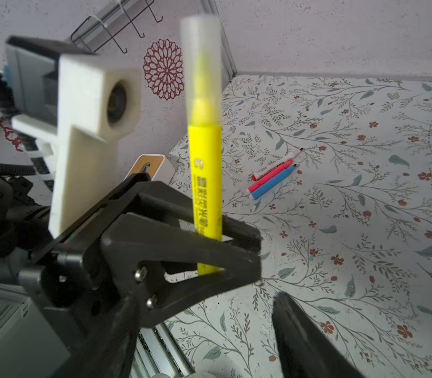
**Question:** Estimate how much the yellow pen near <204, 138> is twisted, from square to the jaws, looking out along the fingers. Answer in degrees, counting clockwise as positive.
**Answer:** -2

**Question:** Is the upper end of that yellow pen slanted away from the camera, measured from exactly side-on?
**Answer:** No

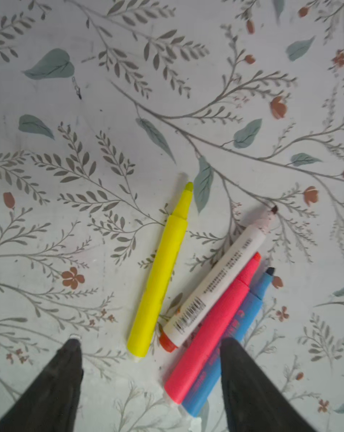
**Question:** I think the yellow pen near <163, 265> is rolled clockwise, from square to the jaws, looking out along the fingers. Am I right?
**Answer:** Yes

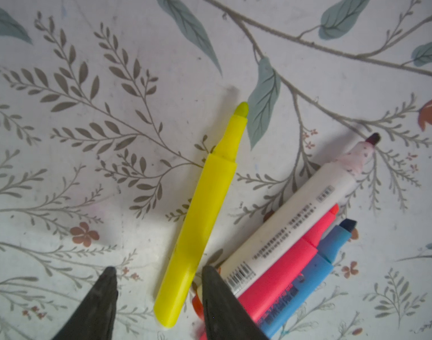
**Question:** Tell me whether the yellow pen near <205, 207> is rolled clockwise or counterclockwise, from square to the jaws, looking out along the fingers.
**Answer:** Clockwise

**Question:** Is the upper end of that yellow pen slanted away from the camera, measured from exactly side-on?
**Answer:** No

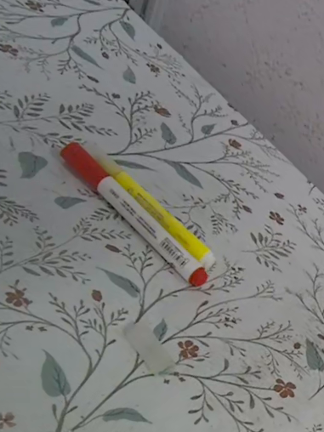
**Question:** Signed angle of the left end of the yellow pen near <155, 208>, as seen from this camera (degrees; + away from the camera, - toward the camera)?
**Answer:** 29

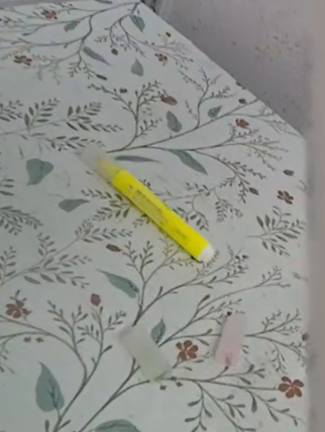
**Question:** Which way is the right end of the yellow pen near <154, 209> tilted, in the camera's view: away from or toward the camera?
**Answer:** Toward the camera

